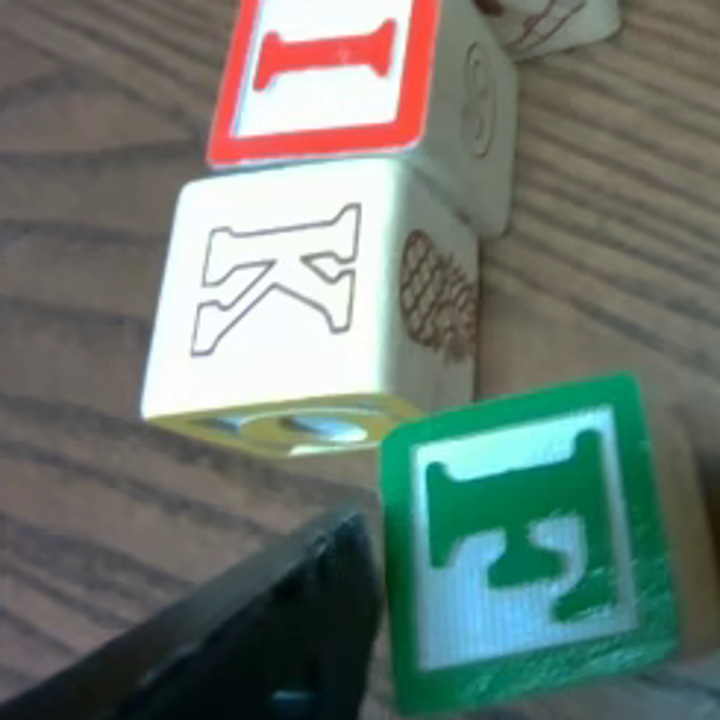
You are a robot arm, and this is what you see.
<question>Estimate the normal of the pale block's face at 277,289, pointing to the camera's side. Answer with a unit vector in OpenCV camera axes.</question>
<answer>x=-0.45, y=-0.29, z=-0.84</answer>
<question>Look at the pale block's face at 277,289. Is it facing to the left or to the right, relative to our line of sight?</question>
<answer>Left</answer>
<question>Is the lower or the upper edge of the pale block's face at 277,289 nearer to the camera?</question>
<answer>Lower</answer>
